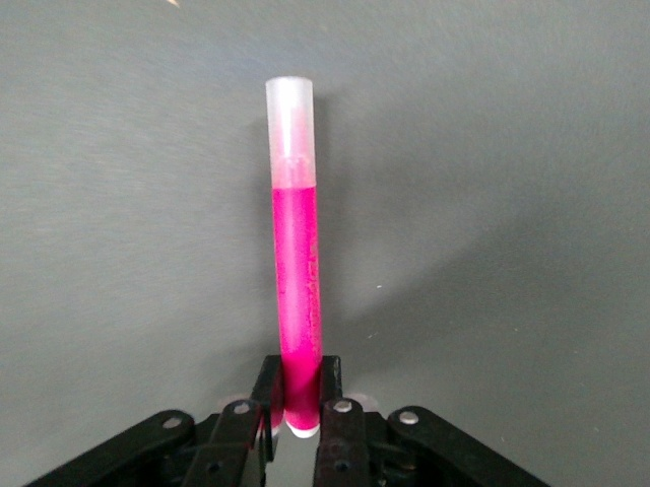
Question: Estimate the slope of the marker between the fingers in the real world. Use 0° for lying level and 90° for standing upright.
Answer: 2 degrees.

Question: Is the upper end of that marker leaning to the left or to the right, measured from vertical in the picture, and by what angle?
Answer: Left by 3 degrees.

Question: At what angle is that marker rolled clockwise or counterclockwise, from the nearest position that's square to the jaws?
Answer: CCW by 1 degree.

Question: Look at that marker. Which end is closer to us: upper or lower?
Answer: Upper.

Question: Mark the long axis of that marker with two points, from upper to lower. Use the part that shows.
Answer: [288, 77] and [306, 437]

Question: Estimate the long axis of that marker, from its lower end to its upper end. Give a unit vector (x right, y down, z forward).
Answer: (-0.04, -0.98, -0.17)

